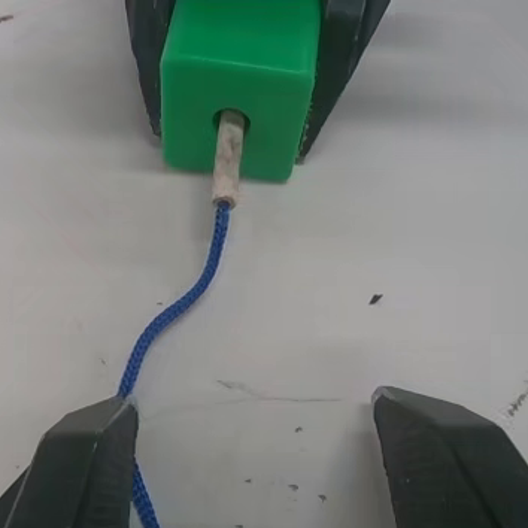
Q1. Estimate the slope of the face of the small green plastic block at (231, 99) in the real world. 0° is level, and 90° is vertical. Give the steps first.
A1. Normal (right, down, forward): [-0.06, 0.79, -0.61]
Up: [0.12, -0.57, -0.81]
Result: 88 deg.

